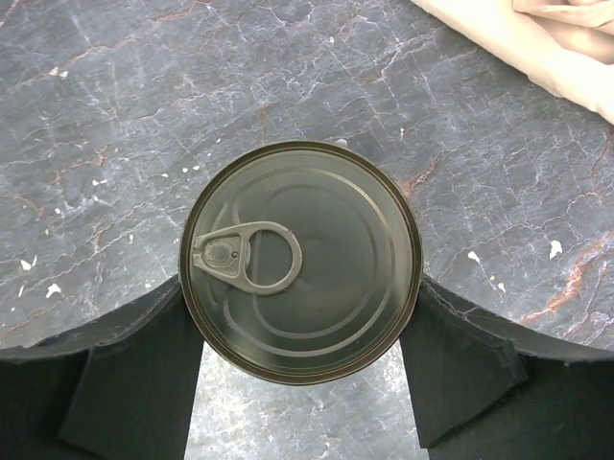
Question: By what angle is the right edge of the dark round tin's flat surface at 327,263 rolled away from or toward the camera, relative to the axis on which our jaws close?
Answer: 0 degrees

